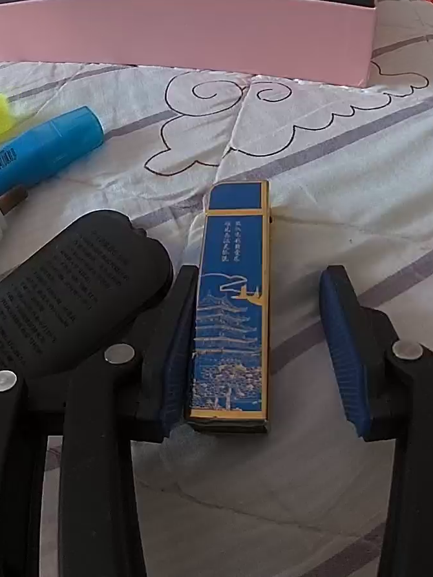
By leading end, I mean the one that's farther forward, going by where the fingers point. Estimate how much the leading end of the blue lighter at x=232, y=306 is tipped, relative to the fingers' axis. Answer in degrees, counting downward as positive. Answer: -29
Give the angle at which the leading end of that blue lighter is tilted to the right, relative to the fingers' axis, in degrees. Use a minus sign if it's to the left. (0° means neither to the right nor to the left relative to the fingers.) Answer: 0
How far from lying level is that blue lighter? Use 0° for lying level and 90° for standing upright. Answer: 0 degrees
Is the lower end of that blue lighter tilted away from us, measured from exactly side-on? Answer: no
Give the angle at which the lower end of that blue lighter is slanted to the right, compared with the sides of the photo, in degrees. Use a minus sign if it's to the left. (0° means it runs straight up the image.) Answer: -3
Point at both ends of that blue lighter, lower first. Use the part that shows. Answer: x=226, y=431 and x=238, y=180
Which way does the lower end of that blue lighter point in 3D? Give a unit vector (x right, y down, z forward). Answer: [-0.07, 0.86, -0.50]
